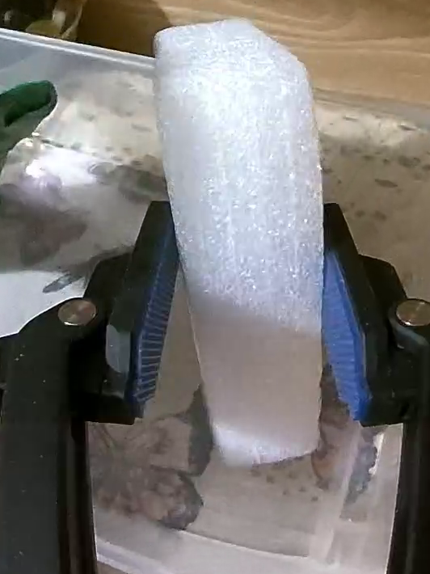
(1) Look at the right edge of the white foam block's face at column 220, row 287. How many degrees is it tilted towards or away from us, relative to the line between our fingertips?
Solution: Away from us by 4°
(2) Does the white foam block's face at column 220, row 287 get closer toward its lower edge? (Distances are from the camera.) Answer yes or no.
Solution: No
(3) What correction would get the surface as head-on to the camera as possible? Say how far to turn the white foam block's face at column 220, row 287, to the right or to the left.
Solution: Turn it to the left by 1°
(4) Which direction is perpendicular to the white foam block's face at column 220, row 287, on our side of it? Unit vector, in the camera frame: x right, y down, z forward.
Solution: x=0.01, y=0.54, z=-0.84
